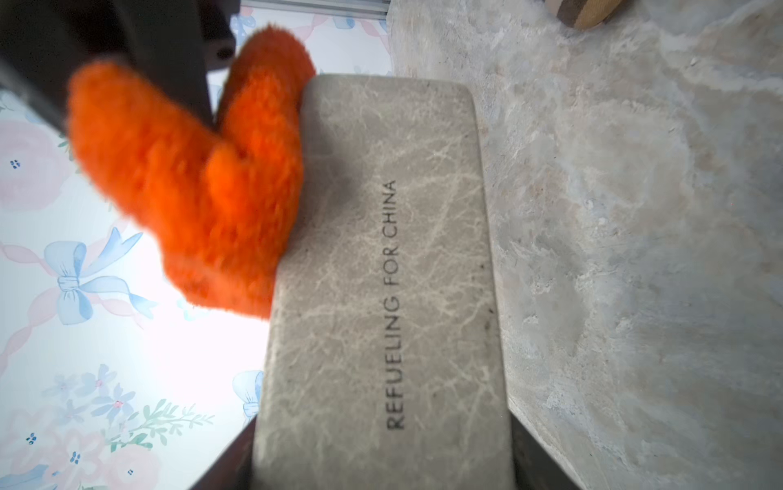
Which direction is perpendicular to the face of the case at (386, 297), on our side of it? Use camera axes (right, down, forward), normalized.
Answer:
x=0.07, y=-0.40, z=-0.91
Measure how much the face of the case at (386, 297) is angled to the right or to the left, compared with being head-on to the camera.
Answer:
3 deg right
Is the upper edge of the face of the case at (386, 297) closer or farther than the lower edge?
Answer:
Farther
